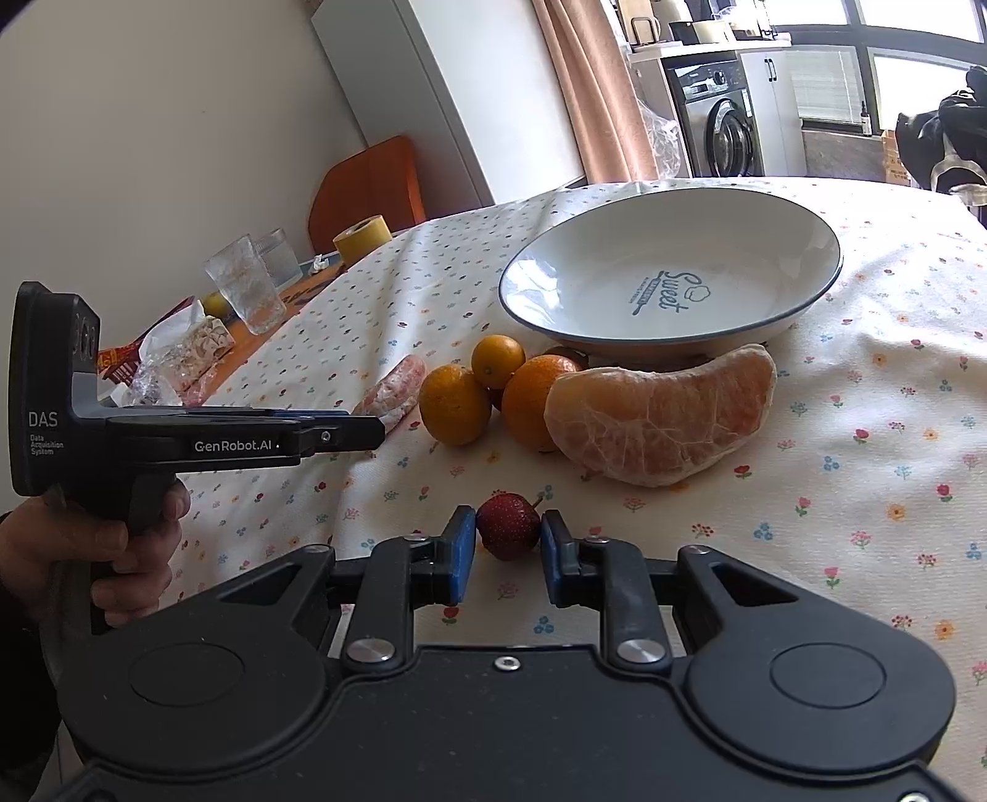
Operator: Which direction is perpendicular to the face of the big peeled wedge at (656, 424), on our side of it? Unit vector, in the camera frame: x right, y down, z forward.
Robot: x=-0.17, y=0.02, z=-0.99
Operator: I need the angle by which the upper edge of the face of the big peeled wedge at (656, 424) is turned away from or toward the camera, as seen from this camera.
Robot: 4° toward
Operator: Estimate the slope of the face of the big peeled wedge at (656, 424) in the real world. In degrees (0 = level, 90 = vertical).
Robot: 52°
